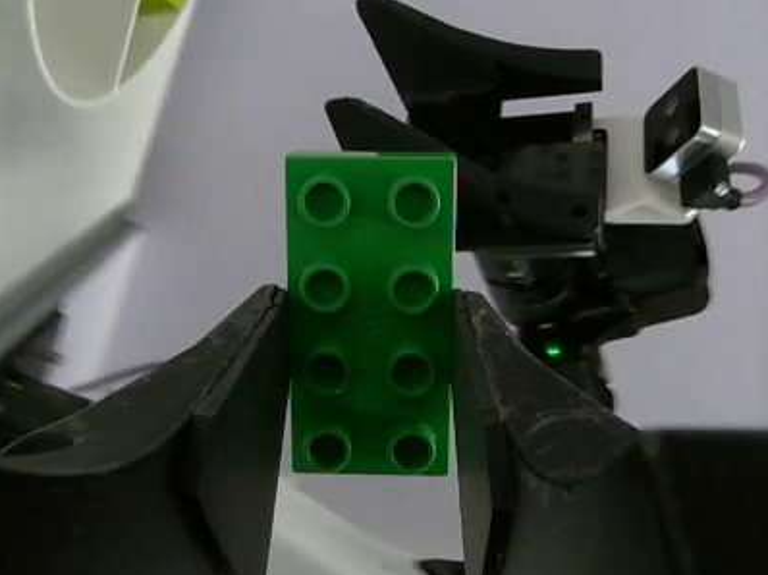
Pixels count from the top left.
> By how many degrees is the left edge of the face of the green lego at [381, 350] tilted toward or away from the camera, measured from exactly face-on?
0°
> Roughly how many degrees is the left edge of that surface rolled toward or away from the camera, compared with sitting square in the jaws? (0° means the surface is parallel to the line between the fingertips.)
2° toward the camera
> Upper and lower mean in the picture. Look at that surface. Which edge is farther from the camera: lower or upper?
The lower edge
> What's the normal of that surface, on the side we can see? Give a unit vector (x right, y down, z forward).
x=0.00, y=0.26, z=-0.97
